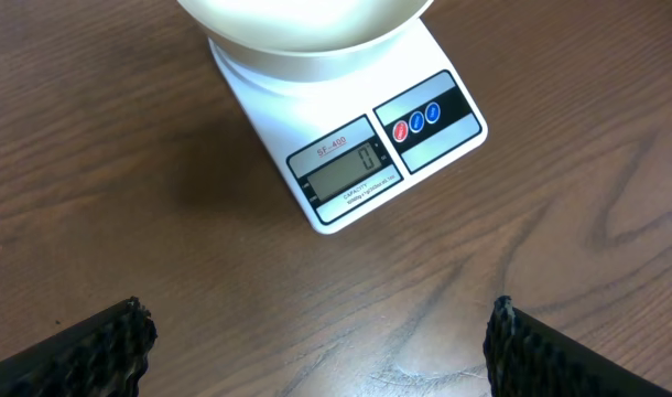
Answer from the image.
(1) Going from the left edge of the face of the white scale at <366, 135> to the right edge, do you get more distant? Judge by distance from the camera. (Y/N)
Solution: Y
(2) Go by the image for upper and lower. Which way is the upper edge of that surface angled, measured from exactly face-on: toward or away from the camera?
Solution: away
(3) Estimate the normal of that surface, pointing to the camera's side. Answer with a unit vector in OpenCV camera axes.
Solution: (0.12, -0.10, -0.99)
